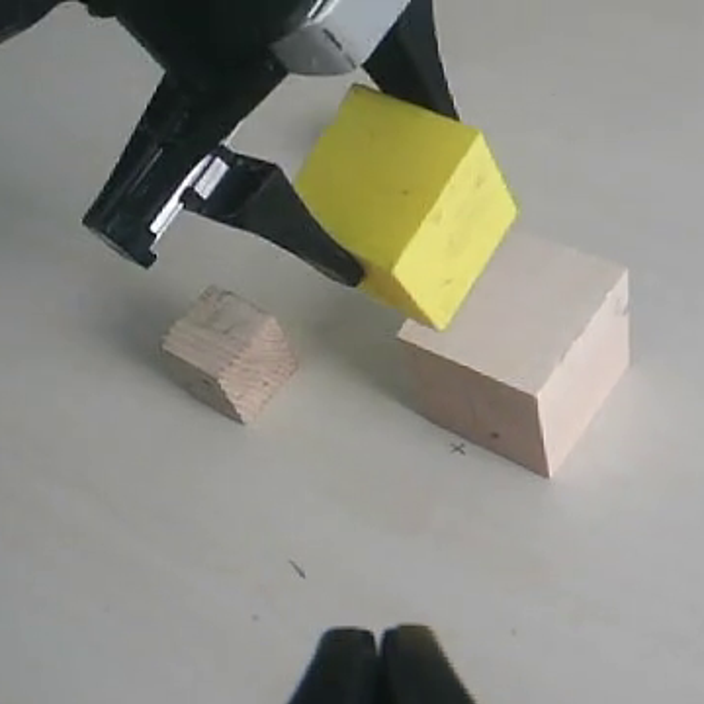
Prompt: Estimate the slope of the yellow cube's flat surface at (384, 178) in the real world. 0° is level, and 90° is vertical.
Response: 26 deg

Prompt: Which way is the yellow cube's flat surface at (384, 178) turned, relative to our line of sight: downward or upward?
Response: up

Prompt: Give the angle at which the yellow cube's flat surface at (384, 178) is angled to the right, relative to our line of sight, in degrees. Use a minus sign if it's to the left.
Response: -24

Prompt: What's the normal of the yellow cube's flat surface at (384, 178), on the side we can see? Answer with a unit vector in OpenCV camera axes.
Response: (-0.41, -0.18, -0.89)

